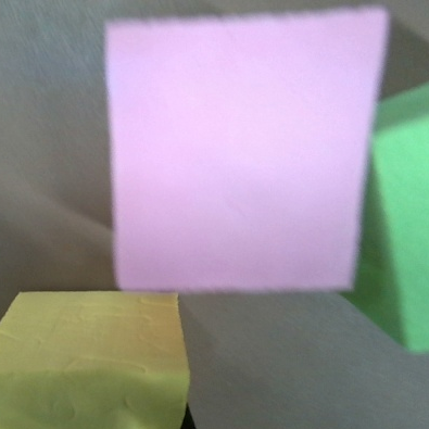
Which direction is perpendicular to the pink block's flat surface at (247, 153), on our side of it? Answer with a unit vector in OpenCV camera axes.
(0.15, 0.19, -0.97)
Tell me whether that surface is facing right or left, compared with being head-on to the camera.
Right
